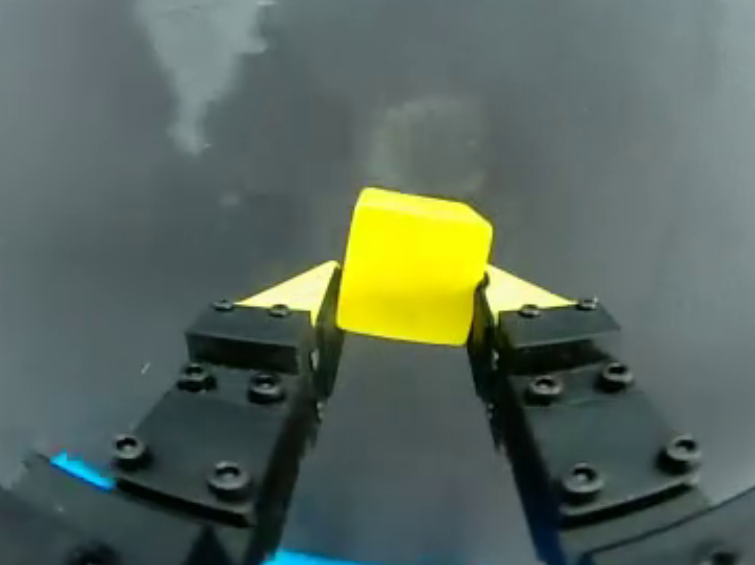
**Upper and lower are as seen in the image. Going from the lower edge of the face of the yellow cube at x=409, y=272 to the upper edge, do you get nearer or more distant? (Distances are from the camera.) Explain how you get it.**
Normal (right, down, forward): x=-0.06, y=0.30, z=-0.95
Result: nearer

